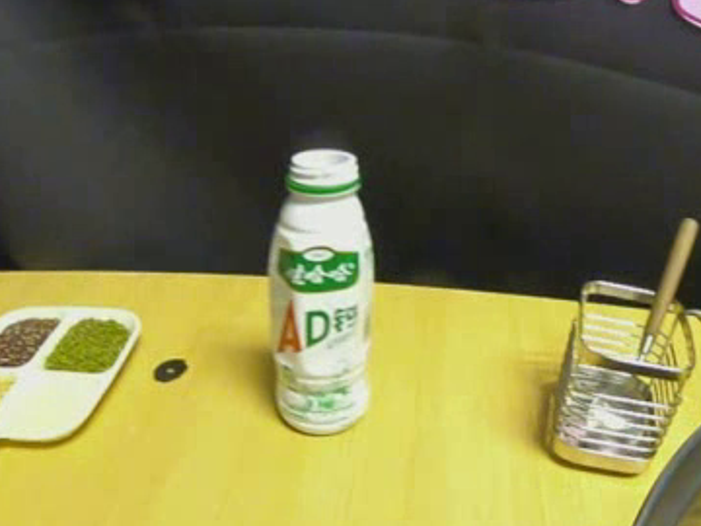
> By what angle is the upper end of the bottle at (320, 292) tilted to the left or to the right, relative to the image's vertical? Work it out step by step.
Ends: upper (324, 148); lower (323, 435)
Result: 0°
